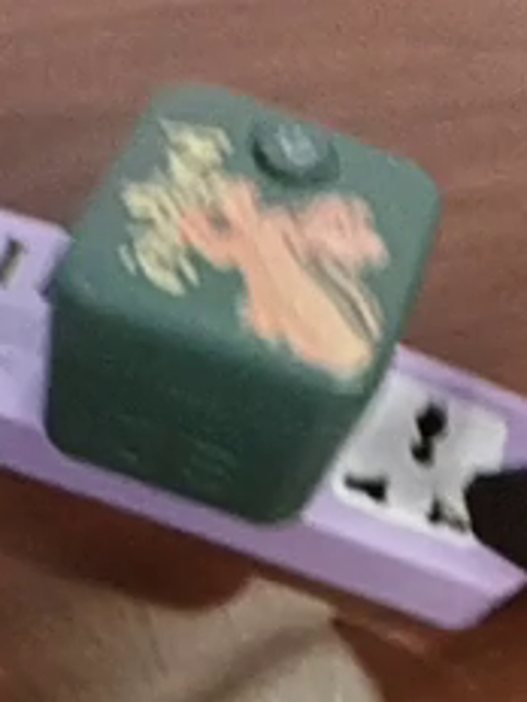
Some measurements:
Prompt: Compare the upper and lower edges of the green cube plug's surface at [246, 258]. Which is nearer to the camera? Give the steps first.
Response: Normal (right, down, forward): x=0.18, y=-0.50, z=-0.85
Result: the lower edge

